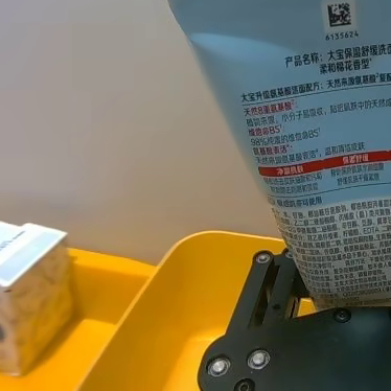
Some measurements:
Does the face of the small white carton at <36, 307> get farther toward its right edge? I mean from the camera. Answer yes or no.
yes

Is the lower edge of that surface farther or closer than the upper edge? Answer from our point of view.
farther

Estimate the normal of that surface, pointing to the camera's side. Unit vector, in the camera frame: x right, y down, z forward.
[0.91, 0.27, -0.30]

